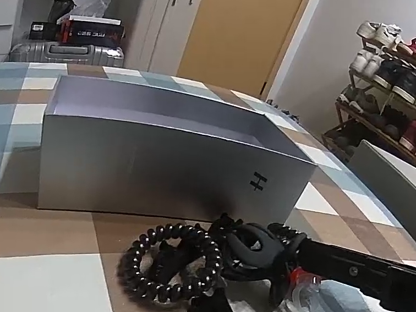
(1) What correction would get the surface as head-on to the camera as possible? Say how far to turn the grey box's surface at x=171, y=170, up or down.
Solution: turn it up by 30 deg
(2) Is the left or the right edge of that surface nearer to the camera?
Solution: the left edge
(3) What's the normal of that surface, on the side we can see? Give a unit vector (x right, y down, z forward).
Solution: [0.28, 0.46, -0.84]
